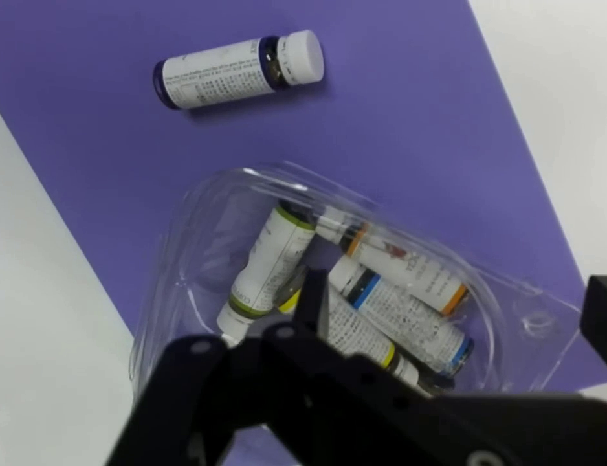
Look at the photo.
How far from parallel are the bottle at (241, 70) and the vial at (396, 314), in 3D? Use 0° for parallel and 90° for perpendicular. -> 45°.
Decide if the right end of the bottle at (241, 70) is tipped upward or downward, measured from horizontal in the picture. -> Upward.
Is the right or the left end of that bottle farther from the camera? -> The left end.
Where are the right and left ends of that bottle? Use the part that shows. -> (322, 52) and (155, 90)
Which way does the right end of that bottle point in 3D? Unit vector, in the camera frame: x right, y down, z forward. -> [0.92, -0.12, -0.37]
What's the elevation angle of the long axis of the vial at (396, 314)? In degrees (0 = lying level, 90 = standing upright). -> 3°.
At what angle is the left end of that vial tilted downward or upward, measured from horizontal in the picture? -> 37° upward.
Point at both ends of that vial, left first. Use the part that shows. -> (333, 266) and (463, 364)
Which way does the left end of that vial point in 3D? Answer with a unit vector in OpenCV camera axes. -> [-0.78, -0.60, 0.17]
